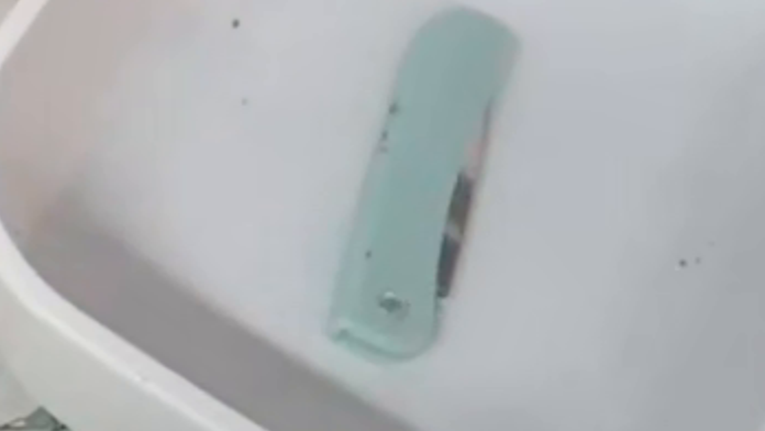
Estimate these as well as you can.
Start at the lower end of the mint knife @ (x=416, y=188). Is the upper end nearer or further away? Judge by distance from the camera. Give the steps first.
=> Ends: upper (x=467, y=8); lower (x=367, y=361)
Axis, lower to upper (right, down, forward): x=0.21, y=-0.76, z=0.62
Result: Further away
